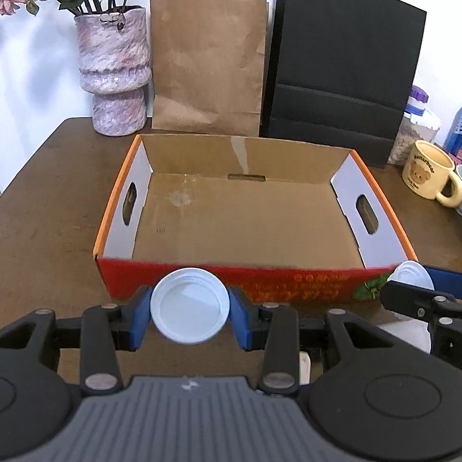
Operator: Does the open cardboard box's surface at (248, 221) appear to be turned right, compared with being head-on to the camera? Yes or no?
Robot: Yes.
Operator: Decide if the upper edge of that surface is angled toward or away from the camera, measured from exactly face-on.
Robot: Away.
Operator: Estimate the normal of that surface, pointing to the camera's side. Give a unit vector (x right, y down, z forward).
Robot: [0.11, -0.67, -0.73]
